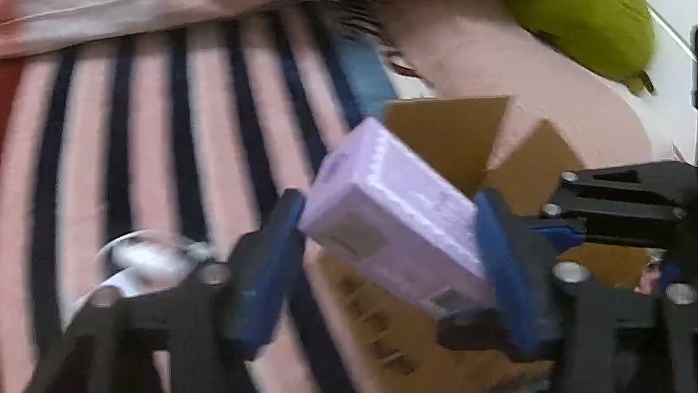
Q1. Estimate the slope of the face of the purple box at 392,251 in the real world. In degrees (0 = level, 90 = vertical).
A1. 80 degrees

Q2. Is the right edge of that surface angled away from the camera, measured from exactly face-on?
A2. no

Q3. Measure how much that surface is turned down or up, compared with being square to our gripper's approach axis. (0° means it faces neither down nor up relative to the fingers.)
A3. 10 degrees down

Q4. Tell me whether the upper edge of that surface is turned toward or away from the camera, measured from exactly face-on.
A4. toward the camera

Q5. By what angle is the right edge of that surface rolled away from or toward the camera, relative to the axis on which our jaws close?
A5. 9 degrees toward the camera

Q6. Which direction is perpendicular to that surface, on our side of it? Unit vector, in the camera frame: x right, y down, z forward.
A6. x=-0.23, y=0.63, z=-0.74

